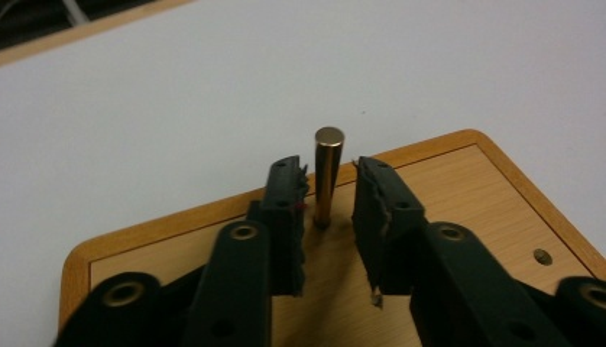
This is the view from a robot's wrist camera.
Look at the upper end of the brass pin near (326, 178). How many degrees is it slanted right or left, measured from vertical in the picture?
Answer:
6 degrees right
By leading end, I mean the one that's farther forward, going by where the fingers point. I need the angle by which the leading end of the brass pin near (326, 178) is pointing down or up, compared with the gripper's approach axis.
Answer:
60 degrees down
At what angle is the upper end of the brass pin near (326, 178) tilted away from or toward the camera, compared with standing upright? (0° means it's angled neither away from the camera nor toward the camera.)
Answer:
8 degrees away
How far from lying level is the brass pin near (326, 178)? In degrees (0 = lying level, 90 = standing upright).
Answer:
82 degrees
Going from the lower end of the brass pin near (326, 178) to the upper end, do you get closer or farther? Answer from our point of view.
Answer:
closer
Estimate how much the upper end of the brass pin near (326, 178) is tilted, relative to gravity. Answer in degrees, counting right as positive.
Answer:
-2
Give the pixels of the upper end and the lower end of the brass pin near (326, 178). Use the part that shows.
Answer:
(331, 127) and (320, 229)
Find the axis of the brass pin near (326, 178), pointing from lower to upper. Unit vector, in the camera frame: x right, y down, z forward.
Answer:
(0.02, -0.68, -0.73)
